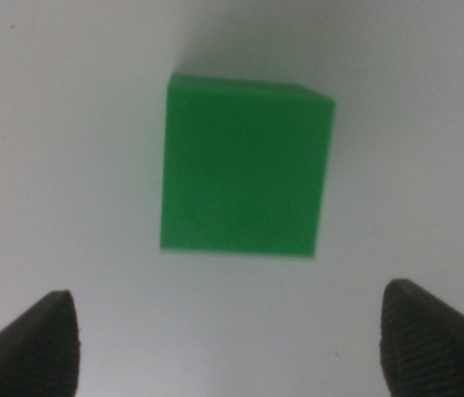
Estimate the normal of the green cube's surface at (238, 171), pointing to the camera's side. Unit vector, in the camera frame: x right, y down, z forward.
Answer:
(0.14, 0.25, -0.96)
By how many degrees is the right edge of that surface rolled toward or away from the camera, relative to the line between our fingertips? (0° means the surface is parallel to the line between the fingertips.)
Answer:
away from the camera by 6°
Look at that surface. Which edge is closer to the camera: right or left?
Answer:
the left edge
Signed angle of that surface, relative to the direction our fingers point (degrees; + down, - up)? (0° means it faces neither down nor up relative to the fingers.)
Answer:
-7
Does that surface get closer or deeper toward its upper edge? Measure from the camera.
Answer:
closer
